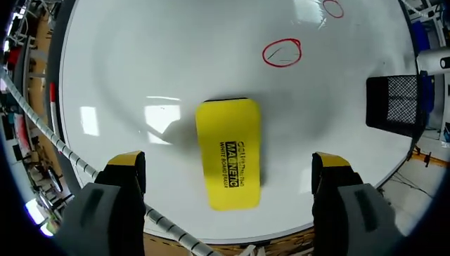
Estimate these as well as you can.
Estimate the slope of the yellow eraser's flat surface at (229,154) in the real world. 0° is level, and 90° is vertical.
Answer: 2°
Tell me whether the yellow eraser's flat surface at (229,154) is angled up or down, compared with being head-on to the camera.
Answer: down
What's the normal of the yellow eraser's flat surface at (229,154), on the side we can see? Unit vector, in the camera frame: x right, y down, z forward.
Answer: (-0.02, 0.23, -0.97)
